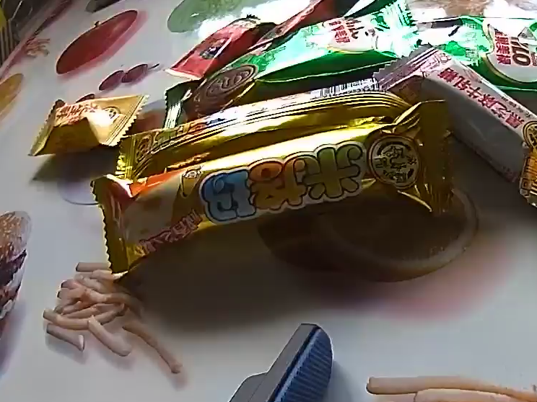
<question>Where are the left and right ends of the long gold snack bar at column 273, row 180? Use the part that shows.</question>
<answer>column 100, row 225 and column 452, row 144</answer>
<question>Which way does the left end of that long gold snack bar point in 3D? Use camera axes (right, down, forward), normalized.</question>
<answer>x=-0.95, y=0.20, z=0.24</answer>
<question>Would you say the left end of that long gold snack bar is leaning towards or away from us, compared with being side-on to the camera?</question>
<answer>away from us</answer>
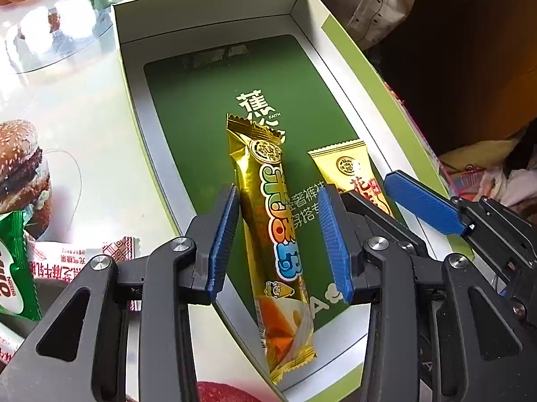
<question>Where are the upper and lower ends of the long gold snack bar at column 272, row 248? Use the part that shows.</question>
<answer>column 252, row 111 and column 295, row 379</answer>
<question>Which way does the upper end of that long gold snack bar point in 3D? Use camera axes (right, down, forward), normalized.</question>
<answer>x=-0.15, y=-0.98, z=0.17</answer>
